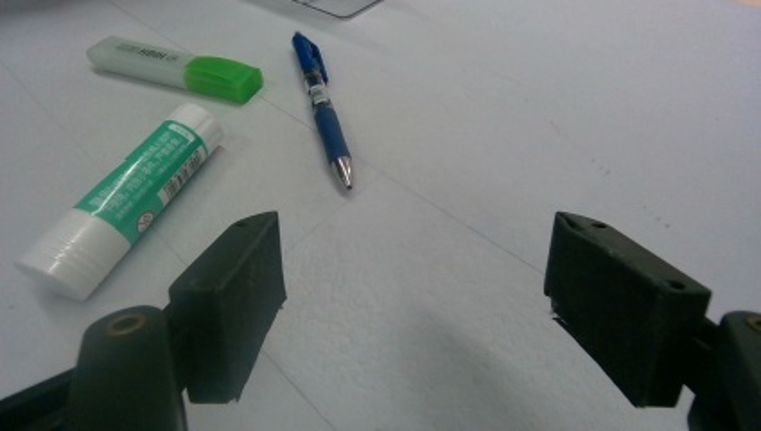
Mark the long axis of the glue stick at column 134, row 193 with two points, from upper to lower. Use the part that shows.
column 209, row 113 and column 45, row 287
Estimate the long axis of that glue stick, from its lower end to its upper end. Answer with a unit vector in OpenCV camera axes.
(0.32, -0.75, 0.58)
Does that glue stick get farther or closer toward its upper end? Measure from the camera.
Farther.
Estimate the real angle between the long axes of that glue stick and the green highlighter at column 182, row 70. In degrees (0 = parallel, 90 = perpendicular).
88°.
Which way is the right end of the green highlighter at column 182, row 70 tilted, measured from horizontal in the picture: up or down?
Down.
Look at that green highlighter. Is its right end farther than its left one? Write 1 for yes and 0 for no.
0
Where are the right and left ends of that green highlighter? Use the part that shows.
column 262, row 86 and column 87, row 49
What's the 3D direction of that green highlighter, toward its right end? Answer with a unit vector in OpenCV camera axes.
(0.93, 0.27, -0.24)
